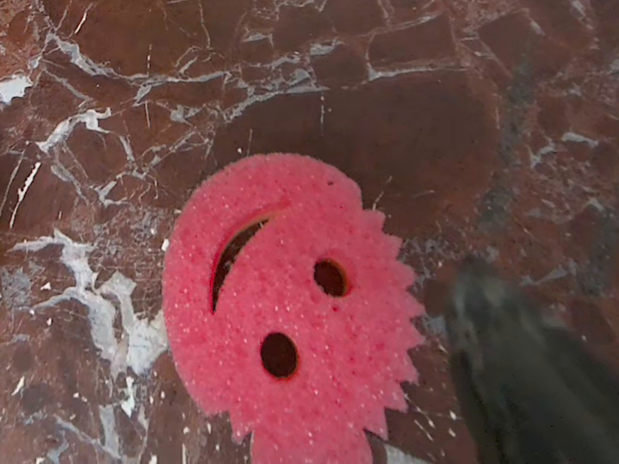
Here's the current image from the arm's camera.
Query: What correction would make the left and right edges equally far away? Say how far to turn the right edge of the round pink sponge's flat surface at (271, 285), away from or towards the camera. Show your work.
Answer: Normal (right, down, forward): x=0.08, y=-0.15, z=-0.99
Result: Turn it towards the camera by 1°
